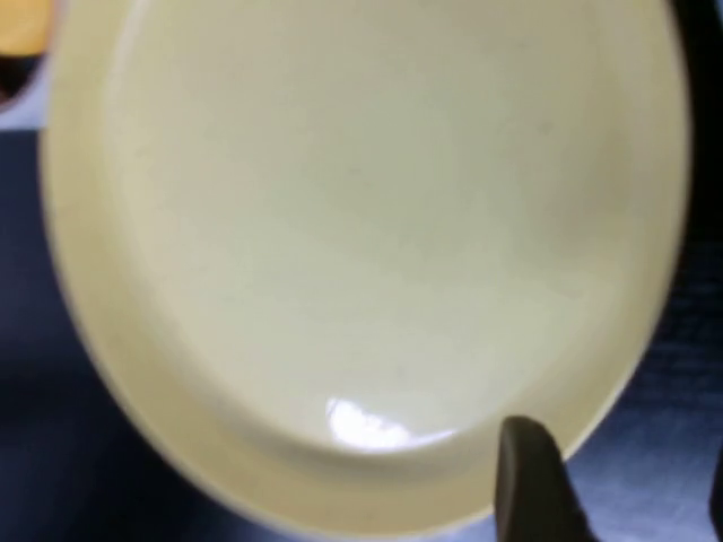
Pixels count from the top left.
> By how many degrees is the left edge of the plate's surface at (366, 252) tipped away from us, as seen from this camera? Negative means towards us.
28
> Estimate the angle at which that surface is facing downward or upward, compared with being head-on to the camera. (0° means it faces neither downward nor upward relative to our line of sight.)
6 degrees downward.
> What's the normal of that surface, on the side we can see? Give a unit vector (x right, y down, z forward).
x=-0.48, y=0.12, z=-0.87
